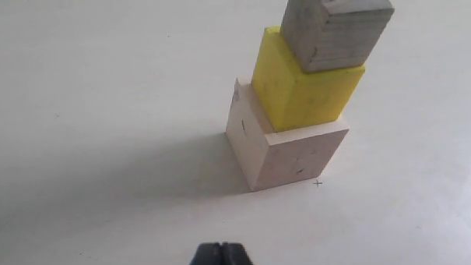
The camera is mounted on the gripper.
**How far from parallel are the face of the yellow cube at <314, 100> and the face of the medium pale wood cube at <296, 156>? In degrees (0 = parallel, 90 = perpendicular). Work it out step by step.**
Normal (right, down, forward): (0.33, 0.76, -0.56)
Other normal: (0.35, 0.75, -0.56)
Result: 1°.

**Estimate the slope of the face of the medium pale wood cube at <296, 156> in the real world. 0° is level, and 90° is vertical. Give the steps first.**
Normal (right, down, forward): (0.35, 0.75, -0.56)
Up: (0.17, -0.64, -0.75)
Result: 90°.

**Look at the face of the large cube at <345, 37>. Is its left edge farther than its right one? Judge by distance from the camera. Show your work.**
Normal (right, down, forward): (0.32, 0.77, -0.56)
Result: Nope.

